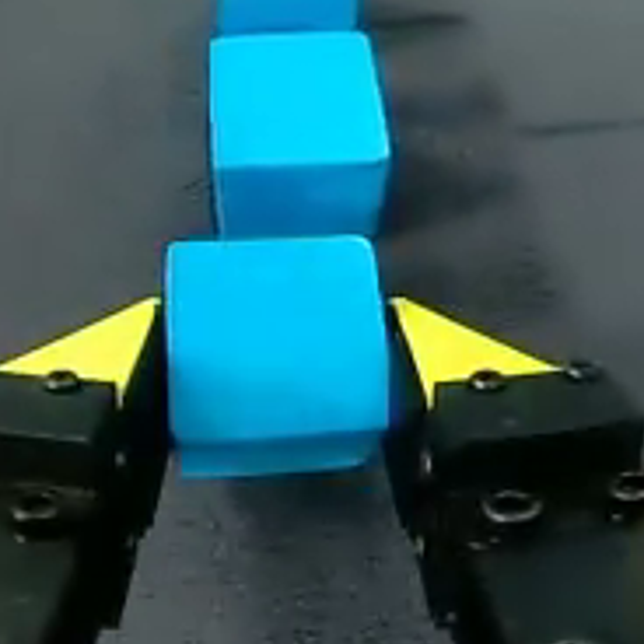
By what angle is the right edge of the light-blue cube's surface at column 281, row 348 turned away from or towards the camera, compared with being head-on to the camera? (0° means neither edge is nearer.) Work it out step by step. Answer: Normal (right, down, forward): x=0.05, y=-0.34, z=-0.94
Result: 0 degrees
